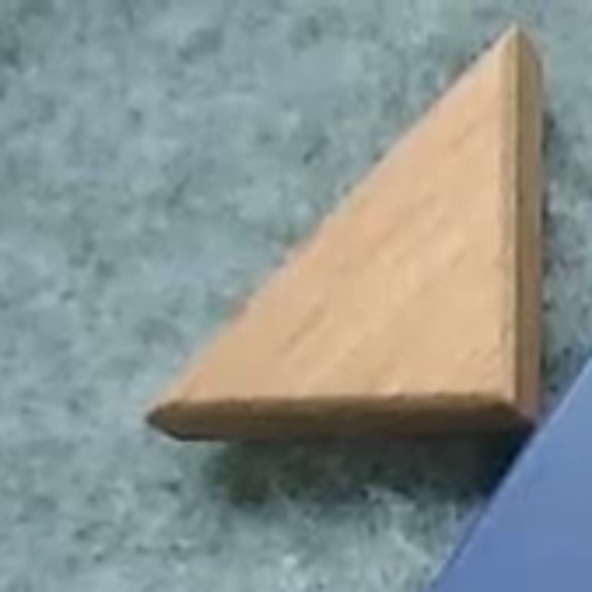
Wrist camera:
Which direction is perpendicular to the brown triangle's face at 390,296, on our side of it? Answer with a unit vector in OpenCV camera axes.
[-0.43, -0.39, -0.81]
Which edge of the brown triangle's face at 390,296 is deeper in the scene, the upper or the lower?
The upper edge
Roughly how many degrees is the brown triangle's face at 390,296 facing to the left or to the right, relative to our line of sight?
25° to the left
